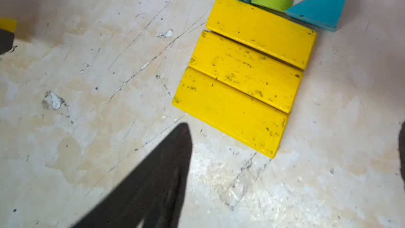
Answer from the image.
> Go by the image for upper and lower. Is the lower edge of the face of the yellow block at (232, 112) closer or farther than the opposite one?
farther
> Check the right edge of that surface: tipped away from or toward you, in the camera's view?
toward
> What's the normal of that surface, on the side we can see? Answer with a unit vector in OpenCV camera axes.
x=-0.41, y=0.14, z=-0.90
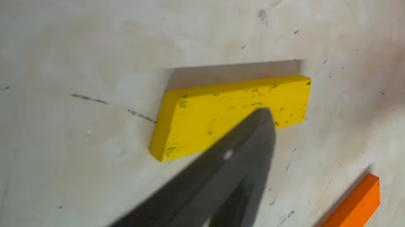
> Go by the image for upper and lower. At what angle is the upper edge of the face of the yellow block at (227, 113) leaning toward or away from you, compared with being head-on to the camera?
toward by 23 degrees
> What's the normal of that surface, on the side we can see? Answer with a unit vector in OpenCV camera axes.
x=0.46, y=0.33, z=-0.82
